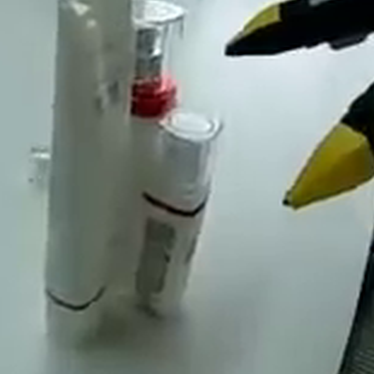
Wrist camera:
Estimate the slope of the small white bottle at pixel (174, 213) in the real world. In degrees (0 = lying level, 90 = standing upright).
87°
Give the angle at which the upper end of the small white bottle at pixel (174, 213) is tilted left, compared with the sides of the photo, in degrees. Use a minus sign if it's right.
-12
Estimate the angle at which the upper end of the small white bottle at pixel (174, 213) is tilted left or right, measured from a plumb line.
1° left
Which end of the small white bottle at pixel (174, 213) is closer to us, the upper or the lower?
Upper
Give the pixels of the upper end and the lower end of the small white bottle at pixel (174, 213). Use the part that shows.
(193, 112) and (152, 313)
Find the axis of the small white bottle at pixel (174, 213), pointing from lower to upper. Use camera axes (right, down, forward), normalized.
(0.17, -0.85, -0.50)
